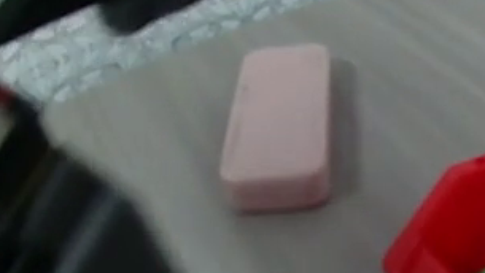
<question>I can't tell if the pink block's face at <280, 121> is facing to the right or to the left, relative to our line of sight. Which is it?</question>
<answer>left</answer>
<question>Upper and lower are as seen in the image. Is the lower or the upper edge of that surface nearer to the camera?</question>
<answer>lower</answer>
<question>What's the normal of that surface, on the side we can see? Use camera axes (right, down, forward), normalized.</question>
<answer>[-0.15, -0.78, -0.61]</answer>
